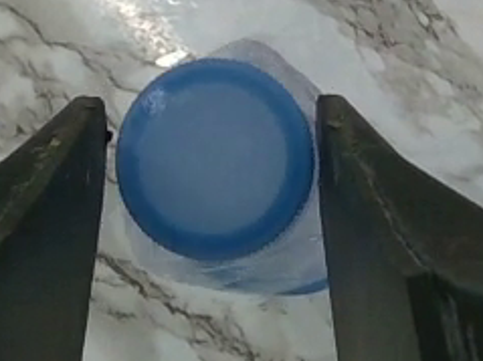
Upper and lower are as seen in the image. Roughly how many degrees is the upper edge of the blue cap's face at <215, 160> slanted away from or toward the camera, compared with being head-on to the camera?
away by 5°
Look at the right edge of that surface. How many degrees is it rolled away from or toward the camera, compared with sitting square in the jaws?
toward by 5°
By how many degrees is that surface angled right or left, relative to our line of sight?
left by 8°
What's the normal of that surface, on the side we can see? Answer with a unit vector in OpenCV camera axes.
[-0.10, -0.07, -0.99]
